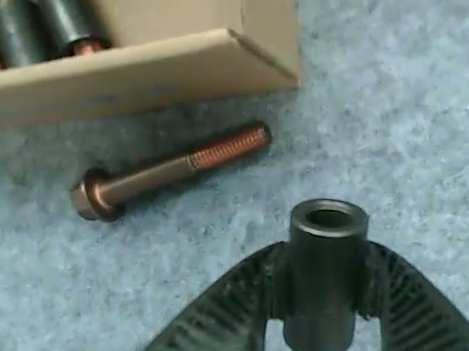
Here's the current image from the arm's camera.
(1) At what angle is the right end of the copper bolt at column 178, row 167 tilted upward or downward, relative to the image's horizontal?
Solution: Up by 21 deg
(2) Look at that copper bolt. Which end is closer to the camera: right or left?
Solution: Right
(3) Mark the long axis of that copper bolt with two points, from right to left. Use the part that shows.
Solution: column 270, row 132 and column 74, row 207
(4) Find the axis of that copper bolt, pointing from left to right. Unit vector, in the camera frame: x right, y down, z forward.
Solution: x=0.87, y=-0.34, z=-0.35
